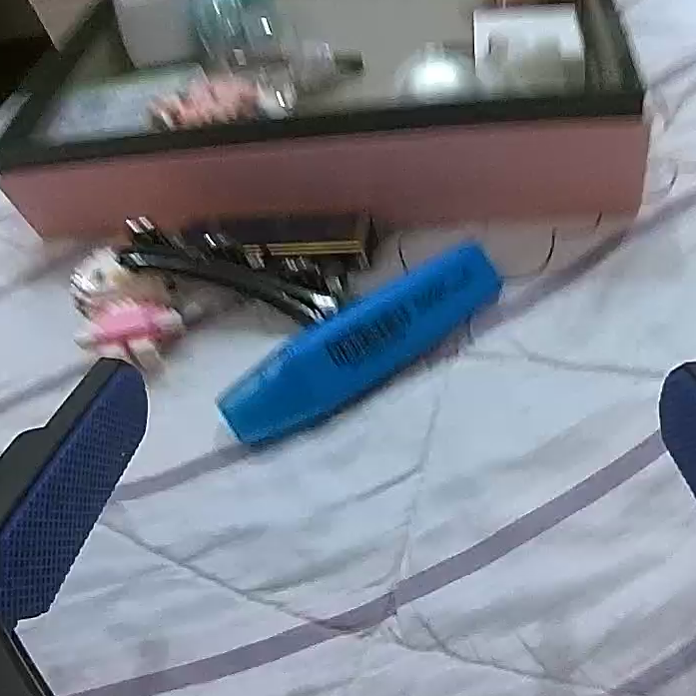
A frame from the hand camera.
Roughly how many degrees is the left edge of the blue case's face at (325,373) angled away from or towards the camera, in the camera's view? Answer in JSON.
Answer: {"direction": "towards", "degrees": 6}
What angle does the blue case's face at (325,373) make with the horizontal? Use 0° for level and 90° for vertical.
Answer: 41°
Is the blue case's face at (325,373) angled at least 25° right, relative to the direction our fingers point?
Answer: no
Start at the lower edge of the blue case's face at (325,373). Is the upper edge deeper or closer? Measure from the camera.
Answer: closer
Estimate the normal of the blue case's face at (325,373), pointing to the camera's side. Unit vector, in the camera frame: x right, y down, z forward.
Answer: (0.13, 0.12, -0.98)
